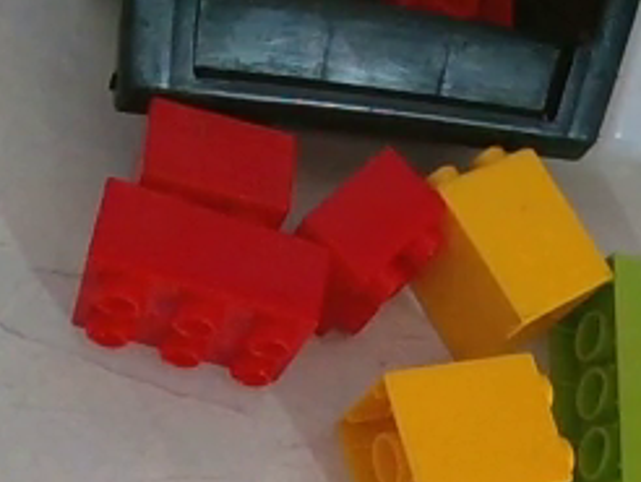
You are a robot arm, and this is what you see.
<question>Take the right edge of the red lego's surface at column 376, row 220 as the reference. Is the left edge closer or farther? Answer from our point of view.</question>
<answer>Closer.</answer>
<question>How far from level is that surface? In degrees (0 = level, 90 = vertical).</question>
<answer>2°.</answer>
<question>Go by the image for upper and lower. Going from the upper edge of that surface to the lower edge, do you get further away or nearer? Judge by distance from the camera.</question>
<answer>Nearer.</answer>
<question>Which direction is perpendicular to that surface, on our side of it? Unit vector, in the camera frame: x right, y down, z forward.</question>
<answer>(0.31, -0.46, -0.83)</answer>
